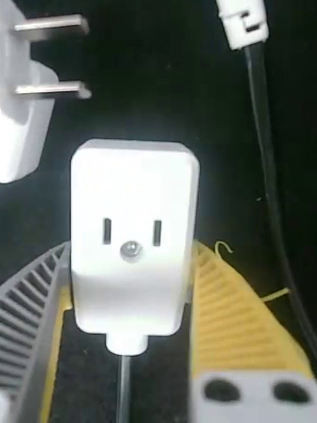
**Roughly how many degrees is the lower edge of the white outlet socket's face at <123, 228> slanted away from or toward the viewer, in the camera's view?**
20 deg away from the viewer

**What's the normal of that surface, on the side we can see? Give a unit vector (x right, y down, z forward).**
x=0.02, y=0.31, z=-0.95

